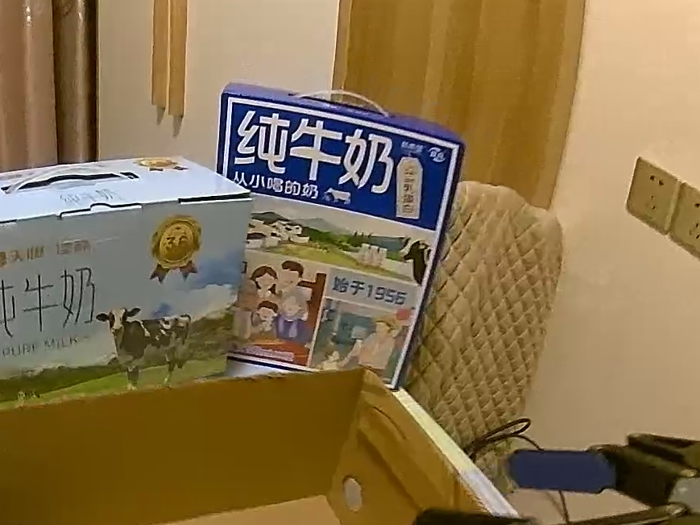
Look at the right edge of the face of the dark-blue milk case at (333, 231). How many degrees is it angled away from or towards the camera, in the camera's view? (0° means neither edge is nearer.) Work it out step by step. Normal (right, down, forward): (0.10, 0.37, -0.92)
Result: 5° away
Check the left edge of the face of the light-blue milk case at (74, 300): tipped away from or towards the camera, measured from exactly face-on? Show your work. Normal (right, down, forward): (0.67, 0.40, -0.62)
Result: towards
